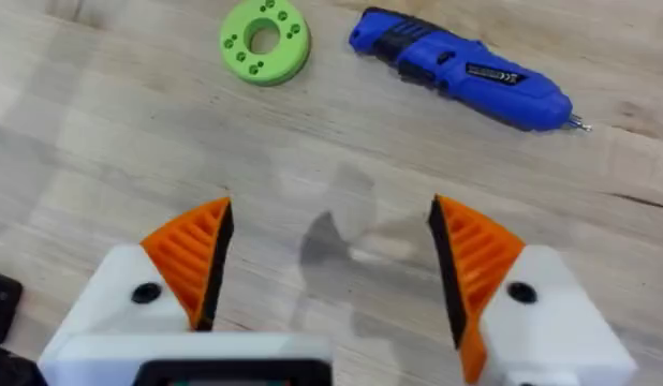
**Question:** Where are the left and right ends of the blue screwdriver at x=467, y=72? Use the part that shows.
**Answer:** x=358, y=17 and x=588, y=133

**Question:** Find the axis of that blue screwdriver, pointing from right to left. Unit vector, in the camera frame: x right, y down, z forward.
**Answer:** [-0.85, -0.51, 0.15]

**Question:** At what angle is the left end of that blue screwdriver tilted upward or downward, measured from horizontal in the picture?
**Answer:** upward by 27°

